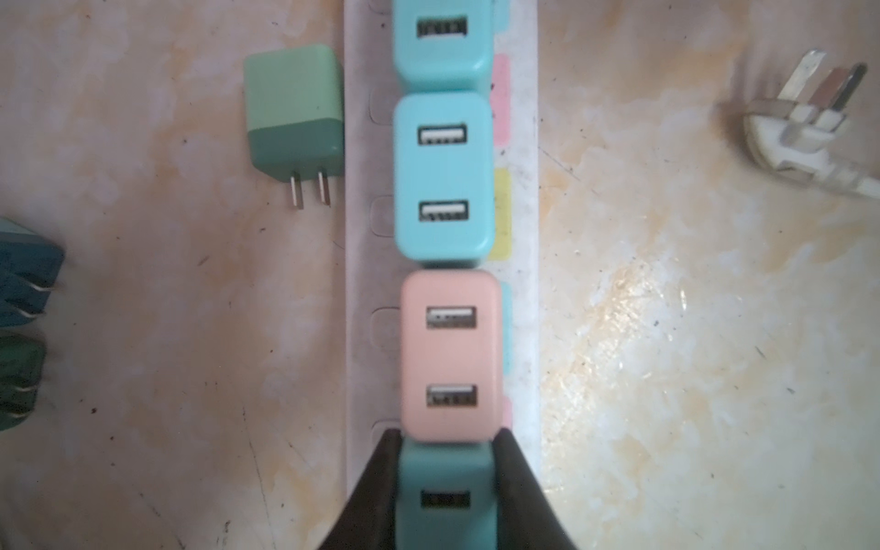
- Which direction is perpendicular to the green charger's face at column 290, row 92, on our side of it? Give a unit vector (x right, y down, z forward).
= x=-0.05, y=-0.07, z=-1.00
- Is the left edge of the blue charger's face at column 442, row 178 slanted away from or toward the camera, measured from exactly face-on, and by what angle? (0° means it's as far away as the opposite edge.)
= away by 3 deg
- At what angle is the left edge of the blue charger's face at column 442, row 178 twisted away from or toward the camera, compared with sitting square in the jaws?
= away by 3 deg
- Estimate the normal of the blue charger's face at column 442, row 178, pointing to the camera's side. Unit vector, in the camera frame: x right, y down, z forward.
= x=-0.06, y=-0.03, z=-1.00
